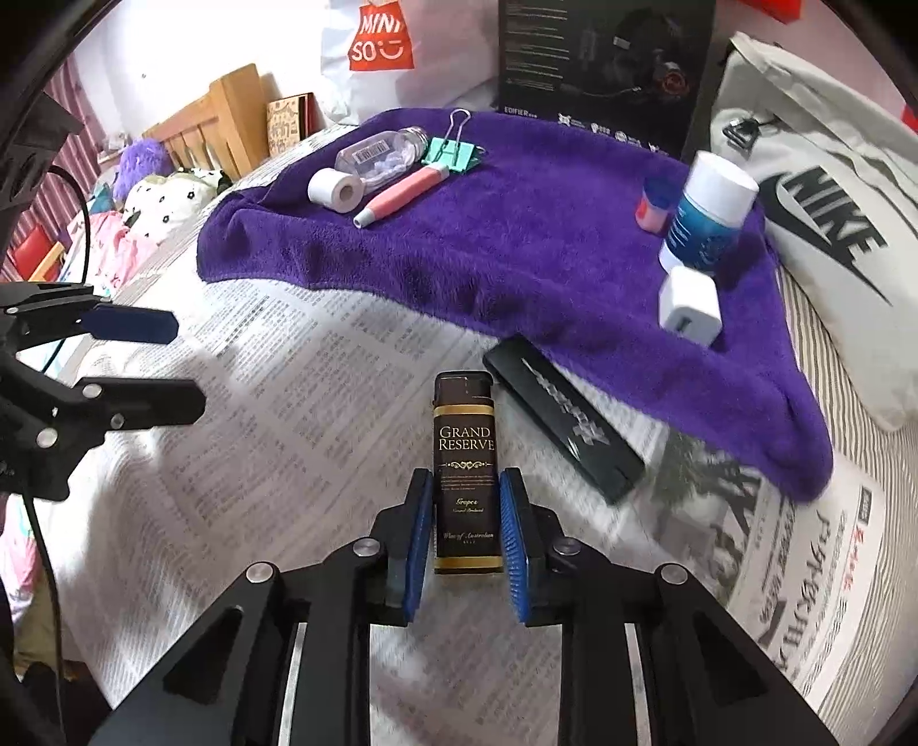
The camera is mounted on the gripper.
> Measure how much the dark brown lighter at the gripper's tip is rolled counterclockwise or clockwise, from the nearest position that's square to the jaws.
1 degree counterclockwise
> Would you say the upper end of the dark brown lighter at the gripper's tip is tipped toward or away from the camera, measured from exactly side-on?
Away
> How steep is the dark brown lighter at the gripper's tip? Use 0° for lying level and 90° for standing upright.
2 degrees
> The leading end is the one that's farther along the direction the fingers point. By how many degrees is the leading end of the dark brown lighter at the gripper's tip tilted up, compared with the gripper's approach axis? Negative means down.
47
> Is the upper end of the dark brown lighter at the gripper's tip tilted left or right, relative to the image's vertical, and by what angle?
0 degrees
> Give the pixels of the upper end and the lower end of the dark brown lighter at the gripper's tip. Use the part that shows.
(x=464, y=371) and (x=465, y=573)
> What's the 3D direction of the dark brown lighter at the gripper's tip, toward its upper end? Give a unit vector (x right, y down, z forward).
[0.00, -0.86, 0.52]
